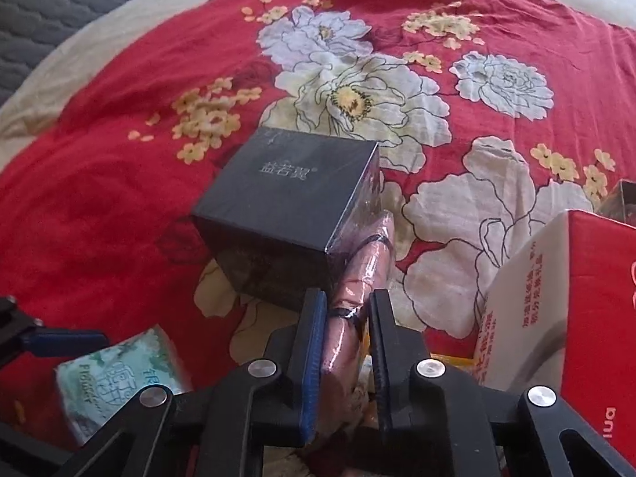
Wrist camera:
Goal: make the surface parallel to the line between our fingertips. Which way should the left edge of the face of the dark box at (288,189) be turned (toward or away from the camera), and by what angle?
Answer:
turn it 5° toward the camera
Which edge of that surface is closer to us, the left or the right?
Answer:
right
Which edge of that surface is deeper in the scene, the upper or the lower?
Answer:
upper
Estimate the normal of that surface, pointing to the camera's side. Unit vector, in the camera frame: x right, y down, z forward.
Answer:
[-0.15, -0.60, -0.79]
